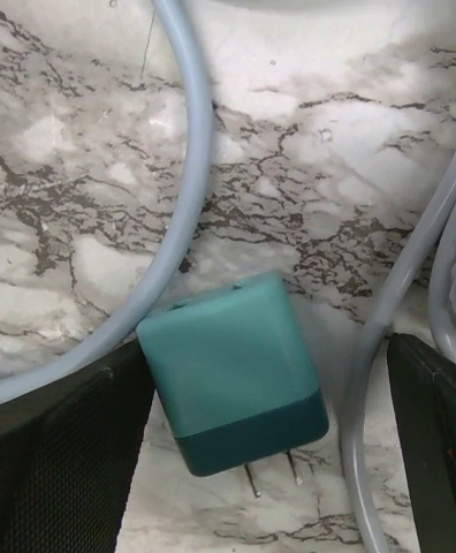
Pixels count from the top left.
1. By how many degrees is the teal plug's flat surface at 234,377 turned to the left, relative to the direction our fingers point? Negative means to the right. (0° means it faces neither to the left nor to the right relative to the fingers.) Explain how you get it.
Normal (right, down, forward): [-0.10, 0.13, -0.99]
Fingers: [0.08, -0.76, 0.65]
Result: -2
